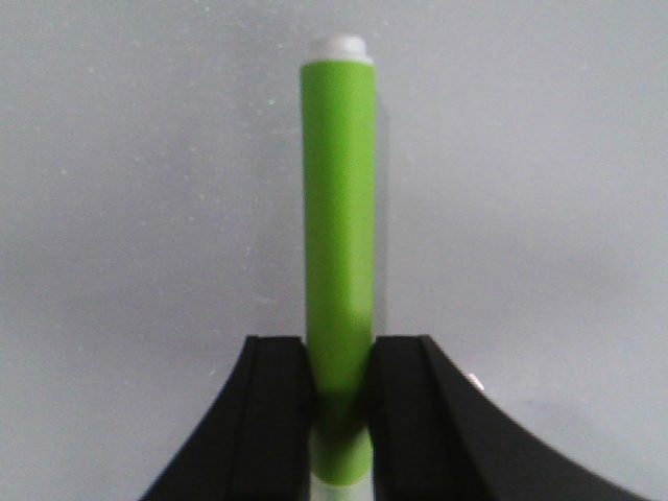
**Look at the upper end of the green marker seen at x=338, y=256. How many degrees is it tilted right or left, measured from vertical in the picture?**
0 degrees

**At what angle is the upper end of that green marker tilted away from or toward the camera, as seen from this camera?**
toward by 20 degrees

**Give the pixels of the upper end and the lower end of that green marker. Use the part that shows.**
x=338, y=35 and x=338, y=484

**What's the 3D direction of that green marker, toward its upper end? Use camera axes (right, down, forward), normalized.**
x=0.00, y=-0.96, z=-0.28

